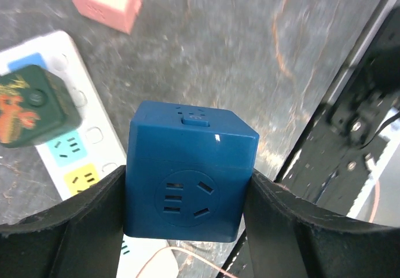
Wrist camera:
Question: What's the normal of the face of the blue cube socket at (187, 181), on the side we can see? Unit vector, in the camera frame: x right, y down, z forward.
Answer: [0.12, 0.27, -0.96]

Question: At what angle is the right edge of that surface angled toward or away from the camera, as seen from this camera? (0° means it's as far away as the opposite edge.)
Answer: 5° away from the camera

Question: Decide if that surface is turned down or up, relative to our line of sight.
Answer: down

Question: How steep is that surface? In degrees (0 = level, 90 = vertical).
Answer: 14°

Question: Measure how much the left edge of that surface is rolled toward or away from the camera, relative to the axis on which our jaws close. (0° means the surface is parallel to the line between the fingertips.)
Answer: 4° toward the camera

